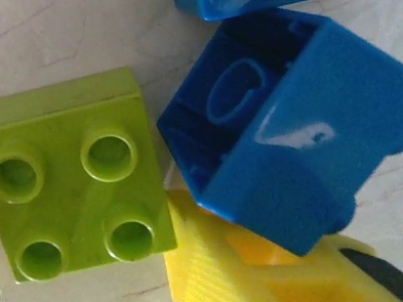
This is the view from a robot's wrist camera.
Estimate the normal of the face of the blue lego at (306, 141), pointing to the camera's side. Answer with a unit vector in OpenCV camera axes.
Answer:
x=0.30, y=0.41, z=-0.86
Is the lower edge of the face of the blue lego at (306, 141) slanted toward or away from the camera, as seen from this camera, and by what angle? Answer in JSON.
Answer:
{"direction": "away", "degrees": 25}
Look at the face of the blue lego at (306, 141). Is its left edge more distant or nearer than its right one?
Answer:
nearer
